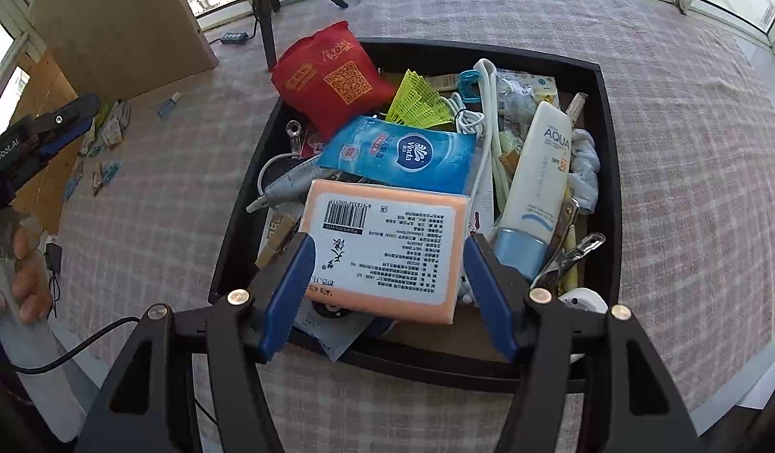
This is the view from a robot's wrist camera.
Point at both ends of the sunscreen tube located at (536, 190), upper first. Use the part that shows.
(552, 102) and (512, 276)
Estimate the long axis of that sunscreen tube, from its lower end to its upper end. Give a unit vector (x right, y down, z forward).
x=0.37, y=-0.93, z=0.07
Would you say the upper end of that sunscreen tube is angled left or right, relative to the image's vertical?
right
